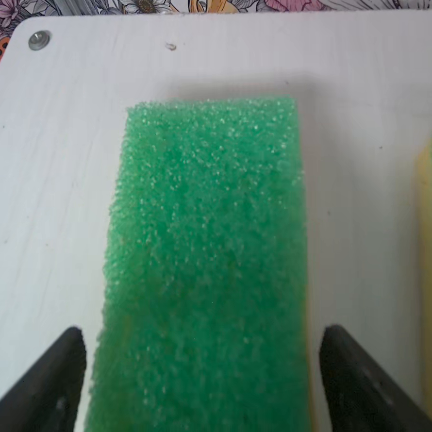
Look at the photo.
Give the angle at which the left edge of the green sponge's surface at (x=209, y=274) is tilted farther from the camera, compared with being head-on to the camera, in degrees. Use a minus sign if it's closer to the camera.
5

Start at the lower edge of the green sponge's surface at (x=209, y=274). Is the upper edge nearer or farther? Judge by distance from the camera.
Farther.

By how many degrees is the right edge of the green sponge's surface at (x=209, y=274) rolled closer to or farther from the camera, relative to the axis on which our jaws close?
Closer to the camera by 6 degrees.

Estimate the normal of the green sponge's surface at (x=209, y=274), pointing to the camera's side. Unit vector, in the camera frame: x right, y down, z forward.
[-0.07, -0.32, -0.94]

